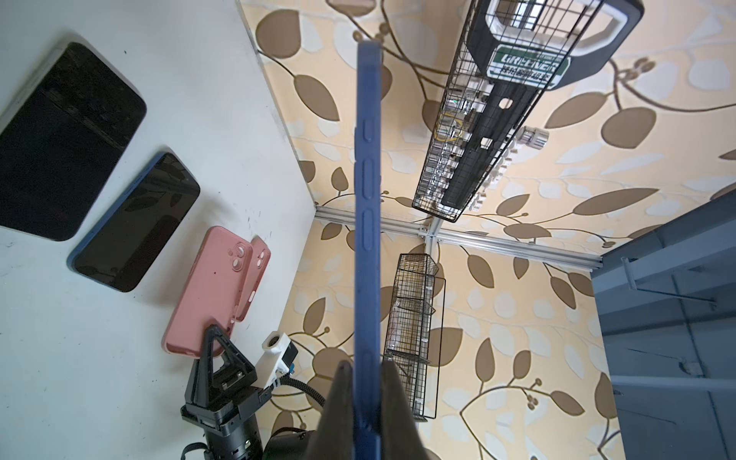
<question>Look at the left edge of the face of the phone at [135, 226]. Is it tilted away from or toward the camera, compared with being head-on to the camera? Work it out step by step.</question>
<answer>Normal (right, down, forward): (0.97, 0.17, -0.15)
Result: Toward</answer>
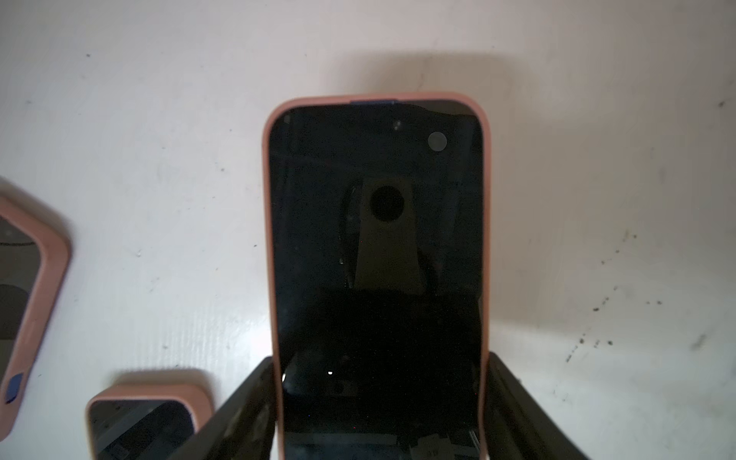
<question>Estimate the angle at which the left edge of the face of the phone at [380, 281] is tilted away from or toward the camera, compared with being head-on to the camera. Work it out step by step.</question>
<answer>Normal (right, down, forward): (-0.06, 0.07, -1.00)
Result: 0°</answer>
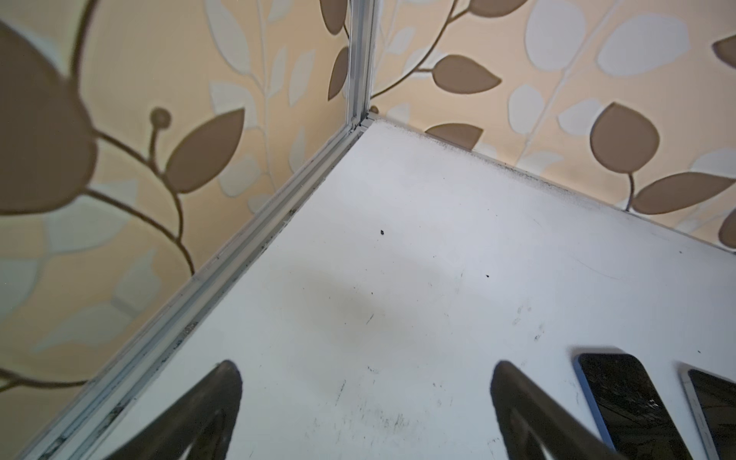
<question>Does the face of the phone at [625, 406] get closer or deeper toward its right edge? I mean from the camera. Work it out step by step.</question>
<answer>Normal (right, down, forward): (0.10, -0.55, -0.83)
Result: Deeper</answer>
